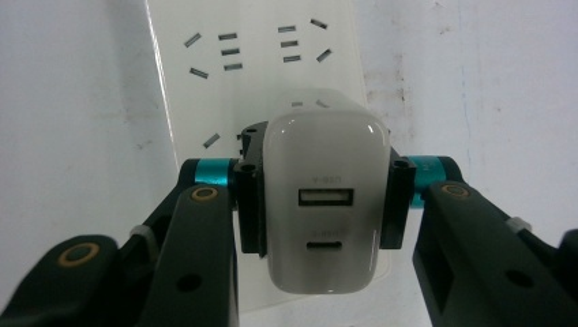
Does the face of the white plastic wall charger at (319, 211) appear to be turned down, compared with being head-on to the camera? yes
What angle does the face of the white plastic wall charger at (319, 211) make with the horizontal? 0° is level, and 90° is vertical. 18°
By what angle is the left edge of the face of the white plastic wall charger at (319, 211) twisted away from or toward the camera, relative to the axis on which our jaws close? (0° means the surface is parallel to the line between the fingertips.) 0°
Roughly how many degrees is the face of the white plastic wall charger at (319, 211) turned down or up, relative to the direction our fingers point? 1° down
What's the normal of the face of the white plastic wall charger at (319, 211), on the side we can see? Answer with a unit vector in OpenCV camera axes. (0.00, 0.33, -0.94)
